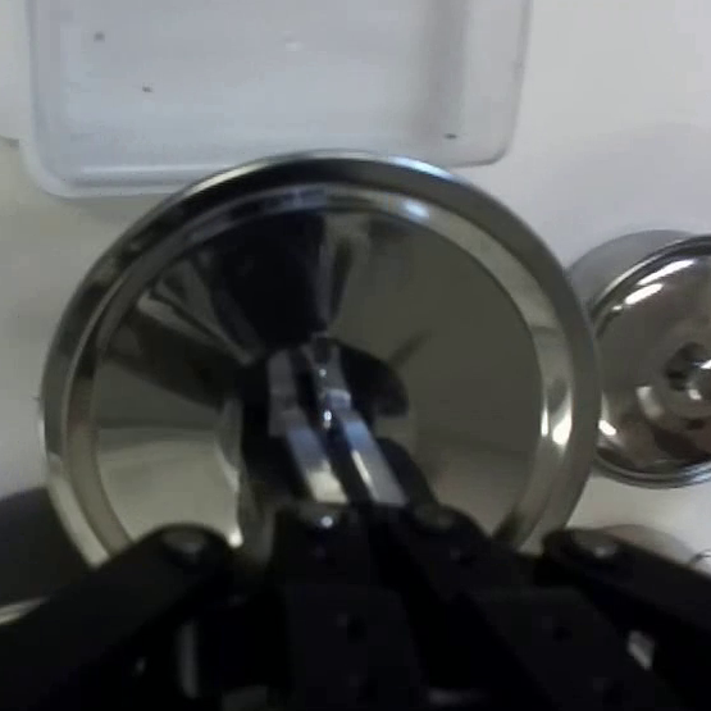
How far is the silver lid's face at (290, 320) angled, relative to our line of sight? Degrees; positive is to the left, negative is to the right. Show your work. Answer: Normal (right, down, forward): (0.18, 0.27, -0.95)
Result: -7
